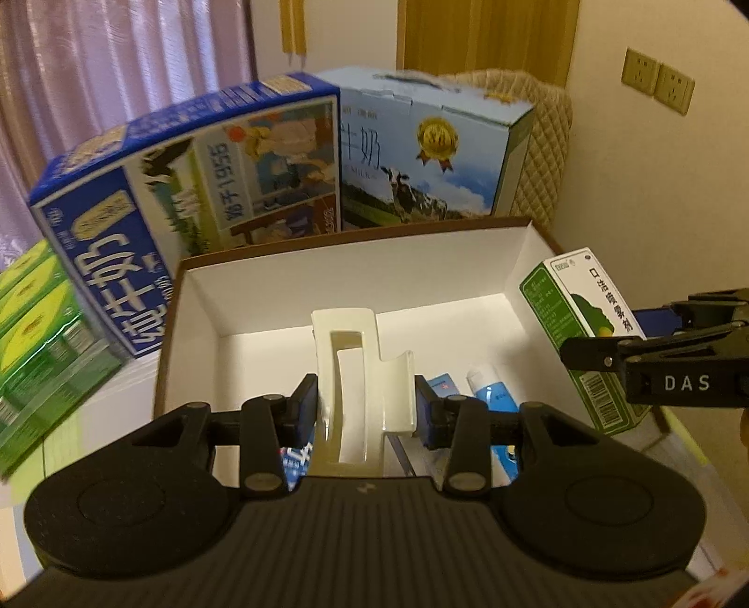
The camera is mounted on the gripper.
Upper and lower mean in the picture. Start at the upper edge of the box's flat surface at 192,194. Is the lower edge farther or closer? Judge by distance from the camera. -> farther
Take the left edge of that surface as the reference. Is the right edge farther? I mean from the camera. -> yes
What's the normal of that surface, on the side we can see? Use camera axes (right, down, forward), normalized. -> x=0.51, y=0.67, z=-0.54
